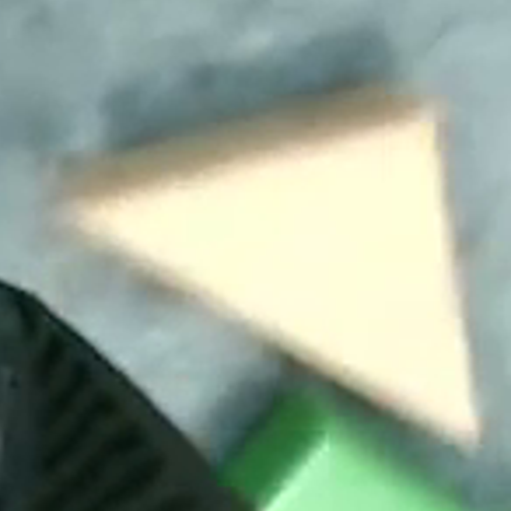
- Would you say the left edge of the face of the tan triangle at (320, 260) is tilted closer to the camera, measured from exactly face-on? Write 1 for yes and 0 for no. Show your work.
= Normal (right, down, forward): (0.27, 0.43, -0.86)
Result: 1
